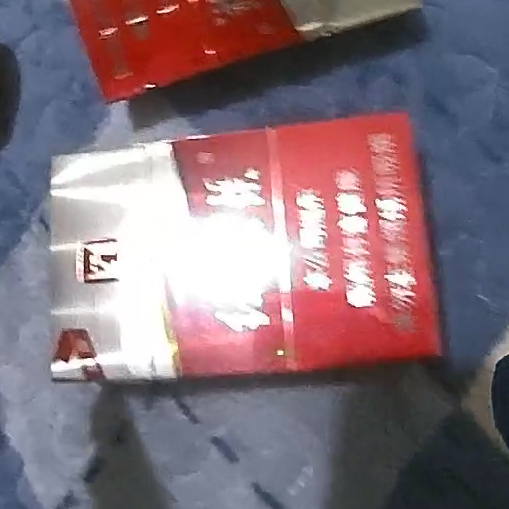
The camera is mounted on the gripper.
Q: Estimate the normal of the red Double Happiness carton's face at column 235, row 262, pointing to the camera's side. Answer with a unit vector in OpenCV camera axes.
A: (-0.16, -0.14, -0.98)
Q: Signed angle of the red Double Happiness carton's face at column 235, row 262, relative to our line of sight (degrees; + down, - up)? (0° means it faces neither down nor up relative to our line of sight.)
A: -7
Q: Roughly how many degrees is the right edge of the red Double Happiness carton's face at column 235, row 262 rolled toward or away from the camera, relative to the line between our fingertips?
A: Toward the camera by 11 degrees.
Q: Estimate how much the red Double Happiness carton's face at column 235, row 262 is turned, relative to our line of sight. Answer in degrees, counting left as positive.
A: 11
